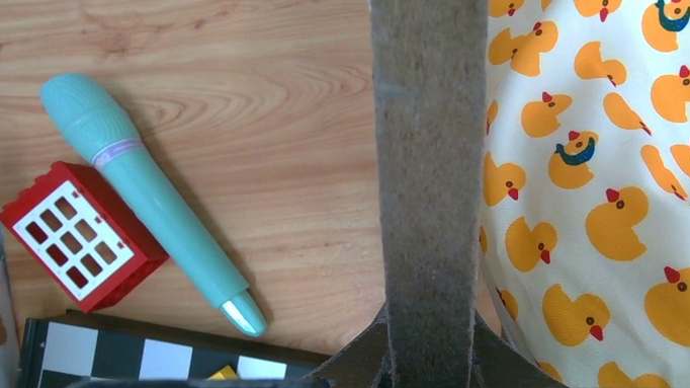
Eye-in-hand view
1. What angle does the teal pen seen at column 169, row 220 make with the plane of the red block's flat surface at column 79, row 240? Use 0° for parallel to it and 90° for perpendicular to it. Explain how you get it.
Ends: lower column 261, row 334; upper column 54, row 77
Axis, upper to lower (right, down, forward): (0.58, 0.81, -0.08)
Other normal: (-0.18, -0.07, -0.98)
Result: 4°
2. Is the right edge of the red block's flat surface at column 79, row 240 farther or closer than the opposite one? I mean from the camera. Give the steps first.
Normal (right, down, forward): (-0.18, -0.07, -0.98)
Result: Closer
